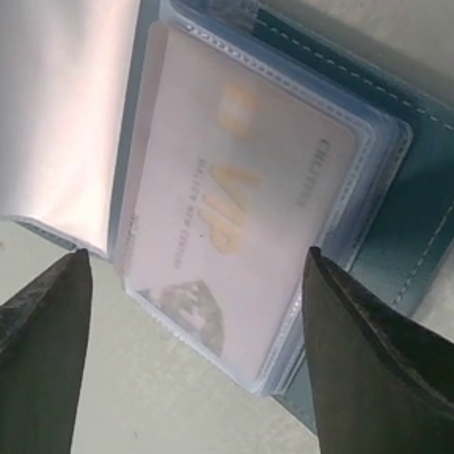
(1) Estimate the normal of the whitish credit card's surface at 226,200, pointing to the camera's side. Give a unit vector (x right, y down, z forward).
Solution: (-0.59, 0.45, -0.67)
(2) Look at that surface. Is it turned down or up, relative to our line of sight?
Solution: down
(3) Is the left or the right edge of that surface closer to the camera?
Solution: right
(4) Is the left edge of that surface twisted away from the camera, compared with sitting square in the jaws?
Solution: yep
